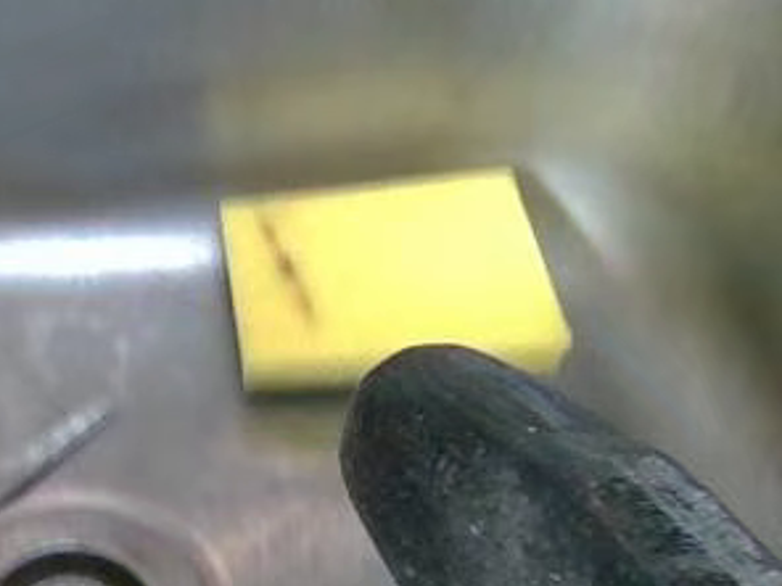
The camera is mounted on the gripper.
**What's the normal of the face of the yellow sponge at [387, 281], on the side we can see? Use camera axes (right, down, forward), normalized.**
x=0.12, y=-0.51, z=-0.85

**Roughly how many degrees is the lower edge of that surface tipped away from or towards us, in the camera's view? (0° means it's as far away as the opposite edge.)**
towards by 31°

